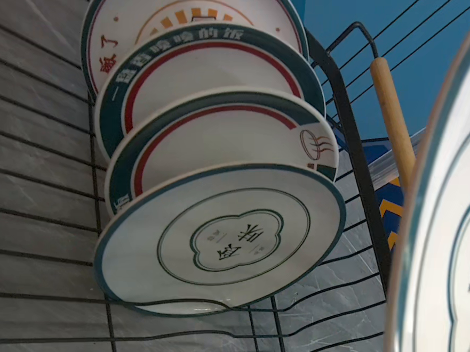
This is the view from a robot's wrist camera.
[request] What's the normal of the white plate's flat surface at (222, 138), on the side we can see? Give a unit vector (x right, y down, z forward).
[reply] [0.25, 0.76, -0.60]
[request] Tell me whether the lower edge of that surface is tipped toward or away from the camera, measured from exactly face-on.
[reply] Away
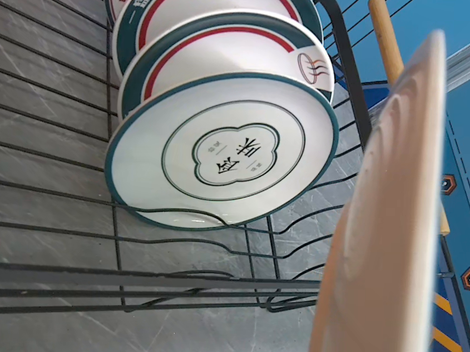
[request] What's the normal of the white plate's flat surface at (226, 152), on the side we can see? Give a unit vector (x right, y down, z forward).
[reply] [0.23, 0.79, -0.56]
